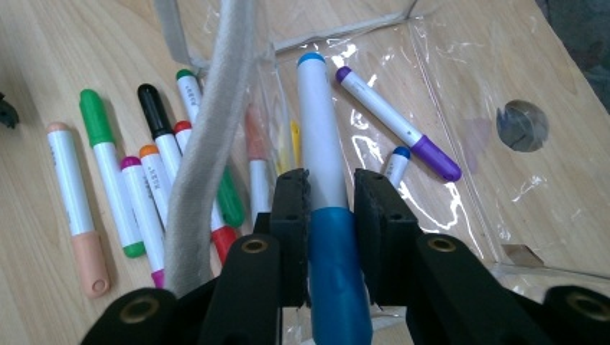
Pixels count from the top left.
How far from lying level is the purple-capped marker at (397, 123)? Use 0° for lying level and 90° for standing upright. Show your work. Ends: left (338, 69); right (458, 179)
Axis, right to left (right, down, forward): [-0.73, -0.68, 0.06]
Up: [0.09, -0.16, -0.98]
Result: 1 degree
